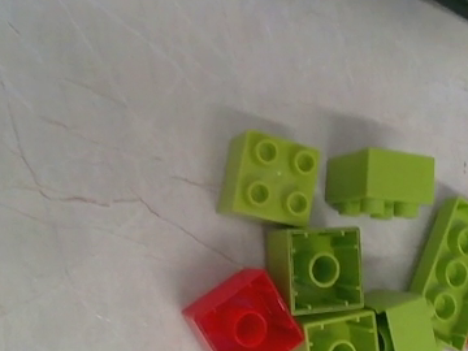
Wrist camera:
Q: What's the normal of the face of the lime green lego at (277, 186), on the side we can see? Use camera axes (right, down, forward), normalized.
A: x=0.32, y=-0.12, z=-0.94
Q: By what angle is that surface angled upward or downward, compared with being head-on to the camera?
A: upward by 6°
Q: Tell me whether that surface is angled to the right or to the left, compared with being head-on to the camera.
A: to the right
